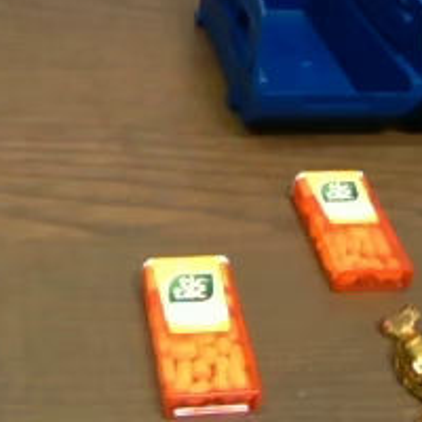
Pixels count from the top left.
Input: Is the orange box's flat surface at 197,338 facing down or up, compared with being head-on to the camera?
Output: up
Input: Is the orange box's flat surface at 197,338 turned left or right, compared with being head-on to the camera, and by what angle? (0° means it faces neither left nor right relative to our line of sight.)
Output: right by 9°
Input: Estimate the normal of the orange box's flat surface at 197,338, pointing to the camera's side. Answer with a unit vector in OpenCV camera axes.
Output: (0.14, -0.66, -0.74)
